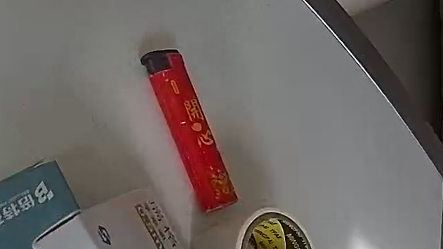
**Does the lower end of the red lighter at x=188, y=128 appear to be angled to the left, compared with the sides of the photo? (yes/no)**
No

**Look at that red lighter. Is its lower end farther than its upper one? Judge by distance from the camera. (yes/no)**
No

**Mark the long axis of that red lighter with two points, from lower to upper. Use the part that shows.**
x=222, y=208 and x=155, y=49

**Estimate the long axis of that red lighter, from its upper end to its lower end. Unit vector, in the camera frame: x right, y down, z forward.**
x=0.38, y=0.91, z=-0.16

